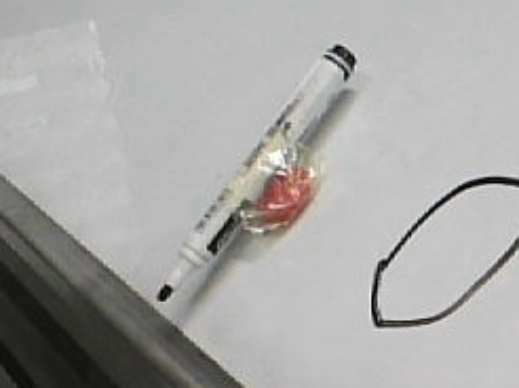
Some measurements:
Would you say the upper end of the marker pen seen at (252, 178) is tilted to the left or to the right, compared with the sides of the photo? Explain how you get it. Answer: Ends: upper (347, 49); lower (161, 301)
Result: to the right
